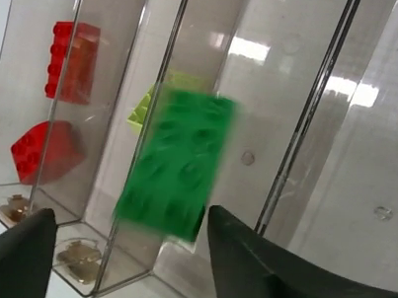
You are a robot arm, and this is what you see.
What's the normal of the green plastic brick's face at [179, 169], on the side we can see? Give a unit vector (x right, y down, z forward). (-0.04, -0.51, -0.86)
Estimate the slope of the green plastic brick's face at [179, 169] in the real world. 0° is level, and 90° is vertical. 40 degrees
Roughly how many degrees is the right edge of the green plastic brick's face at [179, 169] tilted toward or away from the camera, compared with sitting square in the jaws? toward the camera by 8 degrees
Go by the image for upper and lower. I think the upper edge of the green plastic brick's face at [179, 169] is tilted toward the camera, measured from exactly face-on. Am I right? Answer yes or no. no
